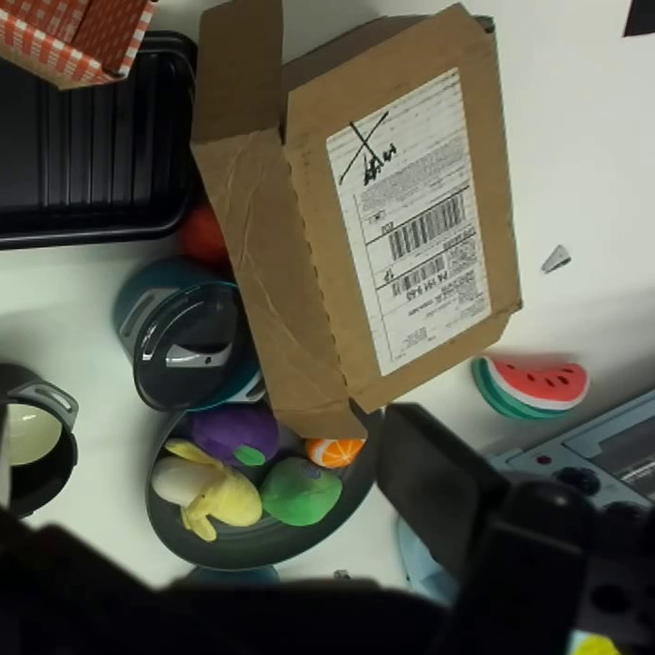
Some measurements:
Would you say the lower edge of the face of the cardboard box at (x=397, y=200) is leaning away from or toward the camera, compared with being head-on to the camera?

away from the camera

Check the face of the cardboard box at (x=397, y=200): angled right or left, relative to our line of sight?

right

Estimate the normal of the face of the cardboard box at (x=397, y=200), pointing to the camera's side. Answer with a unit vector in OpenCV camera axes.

x=0.56, y=0.39, z=-0.73

